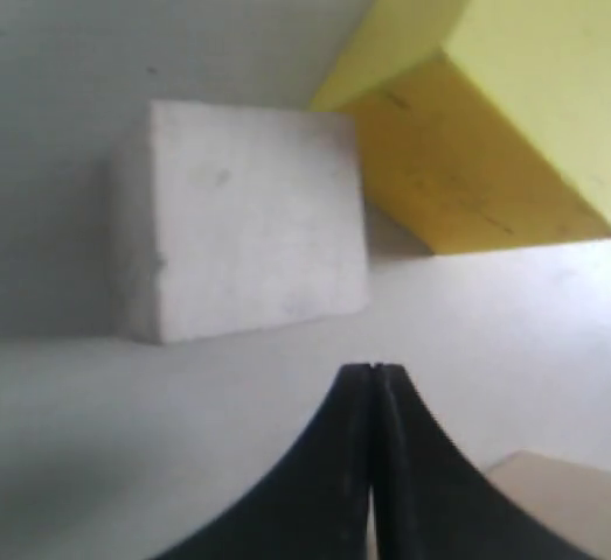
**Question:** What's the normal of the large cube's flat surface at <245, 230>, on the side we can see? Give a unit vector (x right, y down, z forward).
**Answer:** [0.45, -0.04, -0.89]

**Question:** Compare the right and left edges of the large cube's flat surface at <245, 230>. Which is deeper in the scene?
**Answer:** Right

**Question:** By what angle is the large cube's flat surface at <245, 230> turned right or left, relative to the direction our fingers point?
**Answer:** Right by 36 degrees

